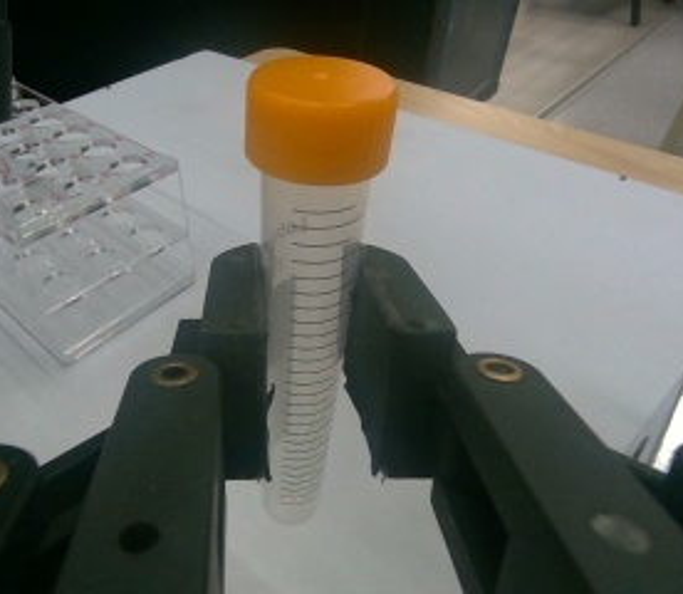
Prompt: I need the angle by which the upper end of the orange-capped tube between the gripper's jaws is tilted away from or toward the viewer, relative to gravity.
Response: 2° away.

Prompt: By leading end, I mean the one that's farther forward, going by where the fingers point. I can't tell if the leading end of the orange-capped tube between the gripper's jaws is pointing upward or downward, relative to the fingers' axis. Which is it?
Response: Down.

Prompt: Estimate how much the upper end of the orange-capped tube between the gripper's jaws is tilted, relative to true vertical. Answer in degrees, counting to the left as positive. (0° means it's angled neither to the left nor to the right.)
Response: -1

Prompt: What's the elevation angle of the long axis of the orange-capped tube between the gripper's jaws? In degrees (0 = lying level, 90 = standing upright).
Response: 88°.

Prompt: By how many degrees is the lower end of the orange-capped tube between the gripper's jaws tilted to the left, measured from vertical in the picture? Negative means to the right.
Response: 4

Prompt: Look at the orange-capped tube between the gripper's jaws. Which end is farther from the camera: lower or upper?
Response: Lower.

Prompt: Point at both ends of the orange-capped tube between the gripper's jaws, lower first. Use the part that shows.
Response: [293, 523] and [323, 57]

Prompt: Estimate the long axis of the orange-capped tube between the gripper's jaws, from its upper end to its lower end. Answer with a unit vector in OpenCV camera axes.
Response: [-0.09, 0.75, 0.65]

